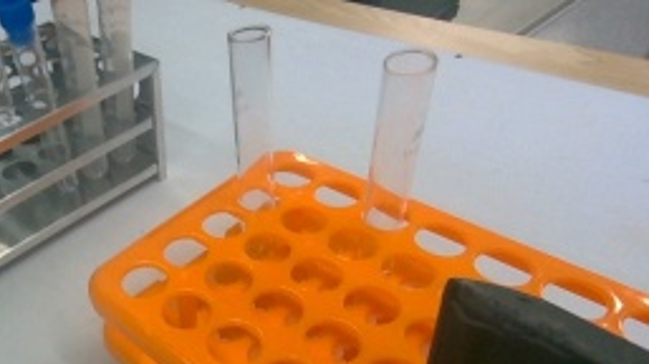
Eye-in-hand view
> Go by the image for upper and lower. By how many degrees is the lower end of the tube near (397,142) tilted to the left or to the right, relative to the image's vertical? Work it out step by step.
Ends: lower (382,228); upper (413,49)
Result: to the left by 10°
